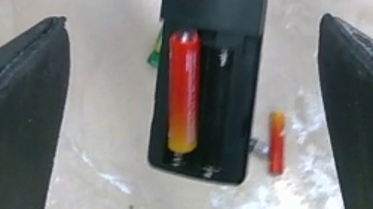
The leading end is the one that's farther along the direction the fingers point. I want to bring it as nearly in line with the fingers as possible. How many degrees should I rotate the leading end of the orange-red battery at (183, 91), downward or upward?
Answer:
turn it 38 degrees down
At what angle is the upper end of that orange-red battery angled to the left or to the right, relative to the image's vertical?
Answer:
2 degrees right
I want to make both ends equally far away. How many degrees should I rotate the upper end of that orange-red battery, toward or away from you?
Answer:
turn it 11 degrees away from me
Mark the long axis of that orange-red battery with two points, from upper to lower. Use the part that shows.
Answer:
(185, 31) and (182, 153)
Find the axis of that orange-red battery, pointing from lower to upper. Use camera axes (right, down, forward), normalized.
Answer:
[0.03, -0.98, -0.22]
